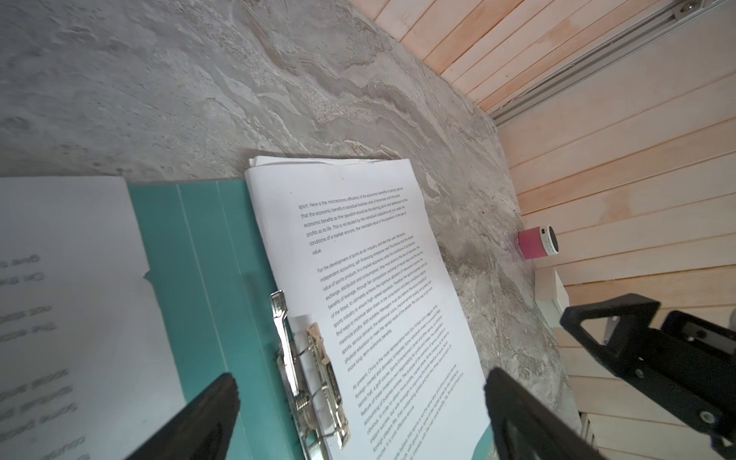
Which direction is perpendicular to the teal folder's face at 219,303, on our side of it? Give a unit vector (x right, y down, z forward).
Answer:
(0.70, -0.27, -0.66)
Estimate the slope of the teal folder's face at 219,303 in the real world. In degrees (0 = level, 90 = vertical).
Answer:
1°
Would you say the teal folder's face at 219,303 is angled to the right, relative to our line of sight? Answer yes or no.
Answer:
Yes
